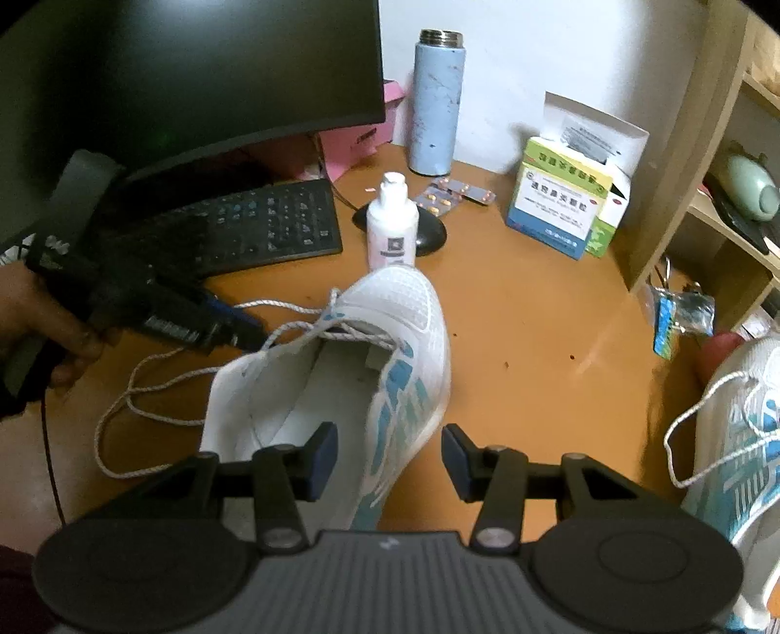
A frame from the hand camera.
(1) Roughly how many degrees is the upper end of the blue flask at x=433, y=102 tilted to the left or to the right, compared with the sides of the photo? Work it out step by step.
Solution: Ends: upper x=438, y=29; lower x=427, y=176
Result: Right by 4°.
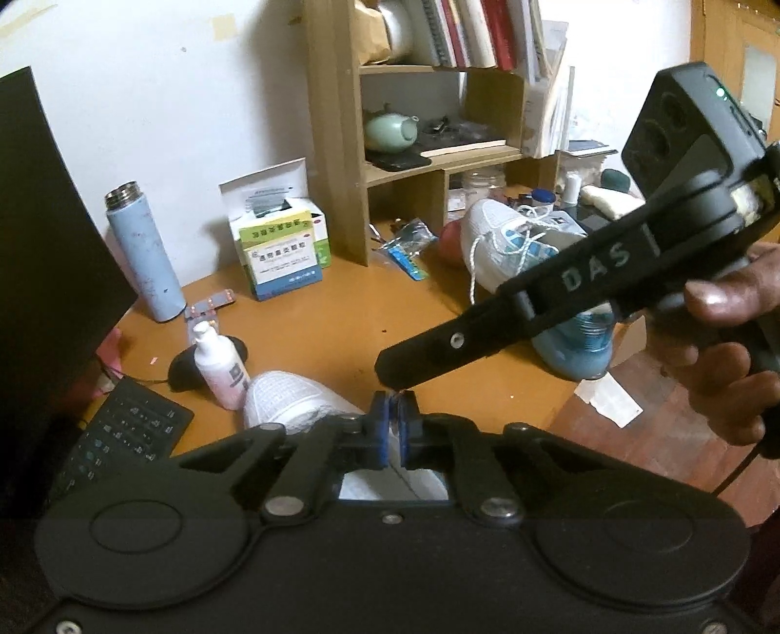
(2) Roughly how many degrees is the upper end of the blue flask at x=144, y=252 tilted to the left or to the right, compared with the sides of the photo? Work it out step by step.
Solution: Ends: upper x=120, y=186; lower x=173, y=317
Result: Left by 22°.
